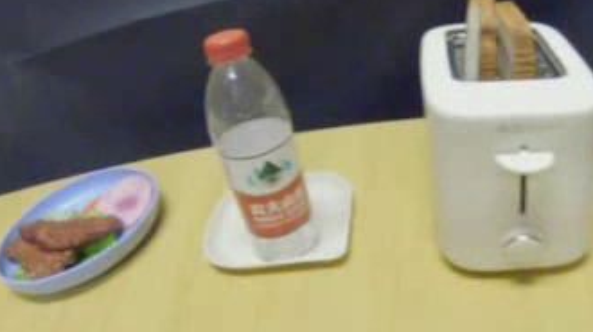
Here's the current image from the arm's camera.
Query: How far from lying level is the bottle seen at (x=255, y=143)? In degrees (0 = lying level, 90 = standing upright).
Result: 86°.
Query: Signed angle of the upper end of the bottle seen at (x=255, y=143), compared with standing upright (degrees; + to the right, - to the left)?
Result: 0
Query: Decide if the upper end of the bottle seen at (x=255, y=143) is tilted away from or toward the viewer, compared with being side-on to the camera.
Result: Toward.
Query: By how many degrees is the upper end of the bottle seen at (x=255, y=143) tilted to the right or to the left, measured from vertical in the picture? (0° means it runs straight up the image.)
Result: 17° left.
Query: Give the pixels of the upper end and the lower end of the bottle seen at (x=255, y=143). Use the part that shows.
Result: (x=222, y=30) and (x=293, y=258)
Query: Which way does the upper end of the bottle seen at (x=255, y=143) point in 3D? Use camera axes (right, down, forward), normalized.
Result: (-0.23, -0.88, -0.42)
